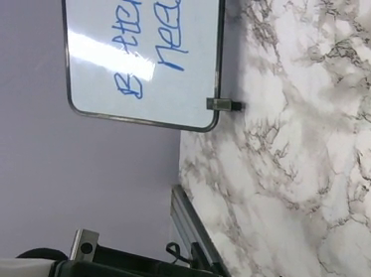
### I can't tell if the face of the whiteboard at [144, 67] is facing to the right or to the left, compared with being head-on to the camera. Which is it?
left

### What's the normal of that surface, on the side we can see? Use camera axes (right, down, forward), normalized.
x=-0.55, y=0.03, z=-0.84

